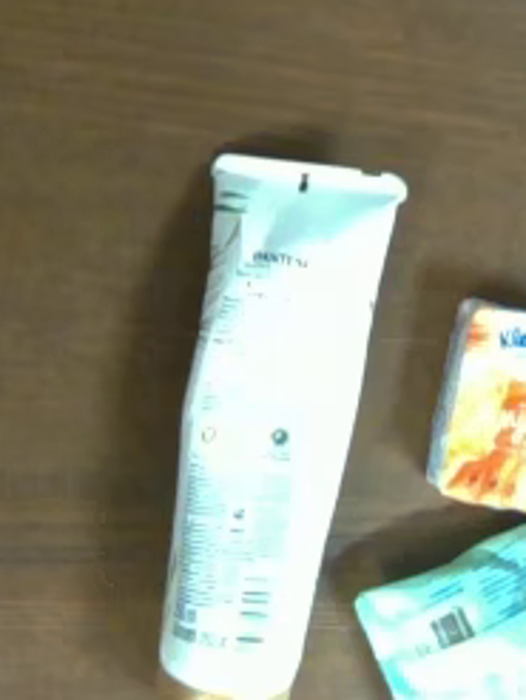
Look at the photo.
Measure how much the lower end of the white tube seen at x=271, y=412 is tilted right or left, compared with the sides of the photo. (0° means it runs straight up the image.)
9° left
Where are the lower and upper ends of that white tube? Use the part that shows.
x=227, y=696 and x=310, y=161
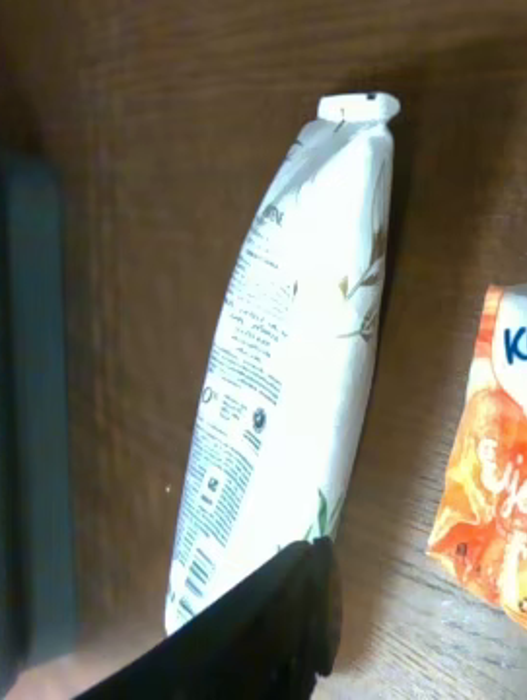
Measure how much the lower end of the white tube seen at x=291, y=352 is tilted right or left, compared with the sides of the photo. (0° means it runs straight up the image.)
16° left
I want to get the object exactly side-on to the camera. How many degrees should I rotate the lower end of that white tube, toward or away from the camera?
turn it 25° toward the camera
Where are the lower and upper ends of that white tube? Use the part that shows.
x=212, y=638 and x=366, y=87
